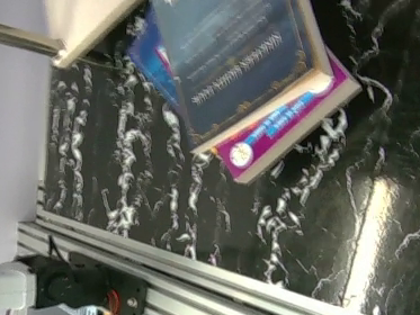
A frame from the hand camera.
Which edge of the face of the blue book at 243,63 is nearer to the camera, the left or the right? Right
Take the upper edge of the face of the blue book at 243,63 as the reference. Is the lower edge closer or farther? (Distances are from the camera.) Closer
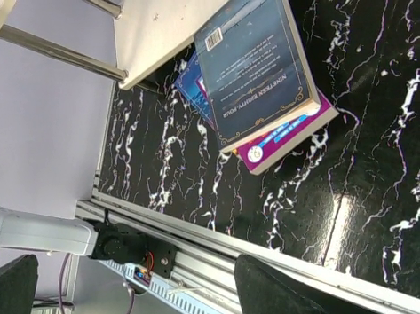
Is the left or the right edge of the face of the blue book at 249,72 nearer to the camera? Right
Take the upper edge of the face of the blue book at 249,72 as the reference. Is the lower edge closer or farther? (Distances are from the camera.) Closer
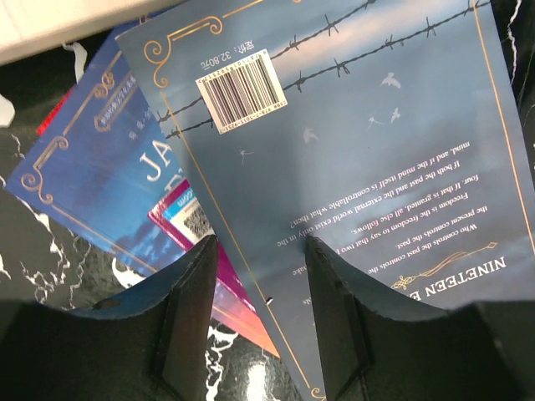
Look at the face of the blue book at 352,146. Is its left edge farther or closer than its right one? Closer
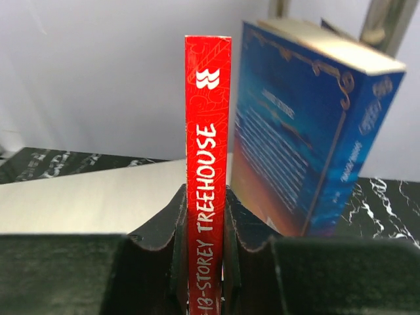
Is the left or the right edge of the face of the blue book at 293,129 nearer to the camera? Right
